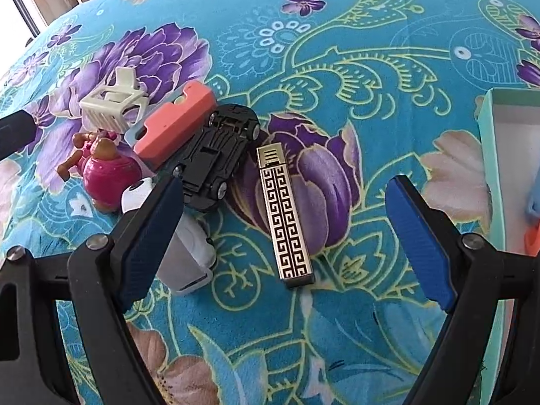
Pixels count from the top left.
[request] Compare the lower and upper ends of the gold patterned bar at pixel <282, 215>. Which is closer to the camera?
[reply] lower
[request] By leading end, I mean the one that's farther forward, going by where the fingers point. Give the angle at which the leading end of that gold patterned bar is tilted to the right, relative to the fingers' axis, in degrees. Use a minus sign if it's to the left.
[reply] -12
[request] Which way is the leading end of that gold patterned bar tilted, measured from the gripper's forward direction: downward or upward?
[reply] up
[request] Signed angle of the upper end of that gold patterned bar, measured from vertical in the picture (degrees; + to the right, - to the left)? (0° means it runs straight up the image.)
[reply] -12
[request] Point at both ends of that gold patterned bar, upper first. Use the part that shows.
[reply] <267, 144> and <298, 286>
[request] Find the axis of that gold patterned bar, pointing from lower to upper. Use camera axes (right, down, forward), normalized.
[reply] (-0.17, -0.87, 0.46)
